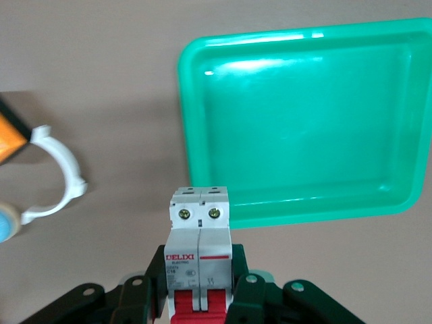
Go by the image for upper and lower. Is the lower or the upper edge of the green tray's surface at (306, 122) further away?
Lower
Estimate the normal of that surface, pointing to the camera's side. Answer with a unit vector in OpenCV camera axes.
[0.02, 0.30, -0.95]
